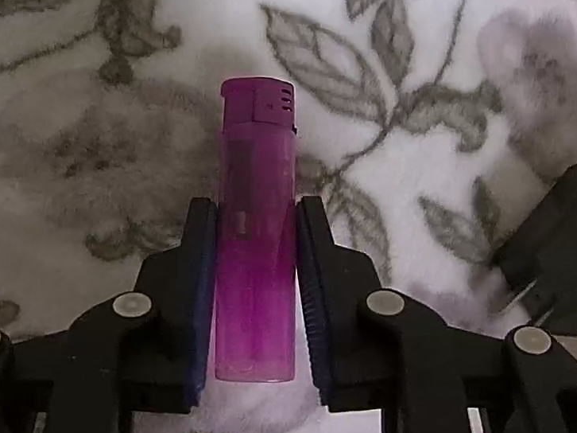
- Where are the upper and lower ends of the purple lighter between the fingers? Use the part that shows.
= column 259, row 76 and column 255, row 382
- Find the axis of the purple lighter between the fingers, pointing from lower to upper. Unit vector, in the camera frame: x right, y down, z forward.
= (-0.01, -0.98, 0.19)
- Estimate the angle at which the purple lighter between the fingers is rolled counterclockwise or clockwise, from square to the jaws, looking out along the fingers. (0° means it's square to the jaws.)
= clockwise by 1 deg
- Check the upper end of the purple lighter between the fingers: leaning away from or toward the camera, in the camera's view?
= away from the camera
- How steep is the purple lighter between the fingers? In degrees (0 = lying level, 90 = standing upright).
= 2 deg
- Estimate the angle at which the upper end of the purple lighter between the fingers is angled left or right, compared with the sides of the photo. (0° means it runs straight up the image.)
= right by 1 deg
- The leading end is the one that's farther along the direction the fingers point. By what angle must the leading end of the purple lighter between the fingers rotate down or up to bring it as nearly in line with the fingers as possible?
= turn it down by 49 deg
